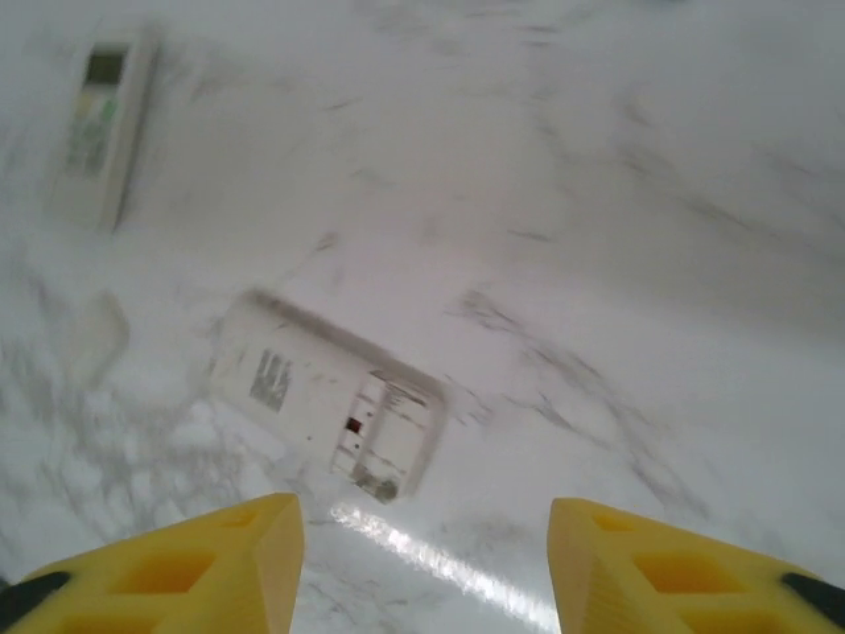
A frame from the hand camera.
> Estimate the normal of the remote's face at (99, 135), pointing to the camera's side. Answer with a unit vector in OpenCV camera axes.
(-0.40, -0.07, -0.92)
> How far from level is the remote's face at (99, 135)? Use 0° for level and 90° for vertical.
1°
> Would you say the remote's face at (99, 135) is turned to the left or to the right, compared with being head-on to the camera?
left
